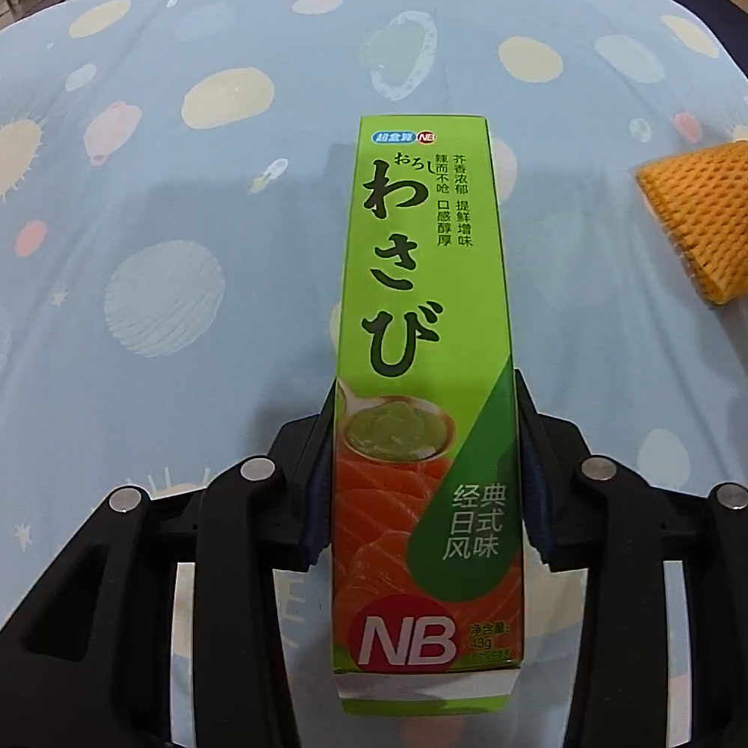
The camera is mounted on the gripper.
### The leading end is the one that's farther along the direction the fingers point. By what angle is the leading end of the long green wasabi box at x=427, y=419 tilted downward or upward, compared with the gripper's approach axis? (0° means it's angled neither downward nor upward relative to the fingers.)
45° upward

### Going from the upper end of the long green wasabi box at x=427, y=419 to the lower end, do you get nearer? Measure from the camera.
yes

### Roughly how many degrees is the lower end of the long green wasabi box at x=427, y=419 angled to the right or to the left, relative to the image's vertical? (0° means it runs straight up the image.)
1° to the right

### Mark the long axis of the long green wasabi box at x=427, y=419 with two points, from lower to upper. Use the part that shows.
x=434, y=716 and x=421, y=113

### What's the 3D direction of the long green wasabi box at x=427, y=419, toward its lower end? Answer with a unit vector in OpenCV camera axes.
x=-0.02, y=0.96, z=-0.27

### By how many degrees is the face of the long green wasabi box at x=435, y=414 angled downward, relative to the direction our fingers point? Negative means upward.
-45

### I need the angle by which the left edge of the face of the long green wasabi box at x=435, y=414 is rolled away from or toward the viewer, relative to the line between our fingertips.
1° toward the viewer

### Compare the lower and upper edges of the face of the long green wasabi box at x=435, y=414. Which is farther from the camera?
the upper edge

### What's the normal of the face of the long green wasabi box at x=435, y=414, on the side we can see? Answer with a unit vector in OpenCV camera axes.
x=-0.07, y=-0.27, z=-0.96

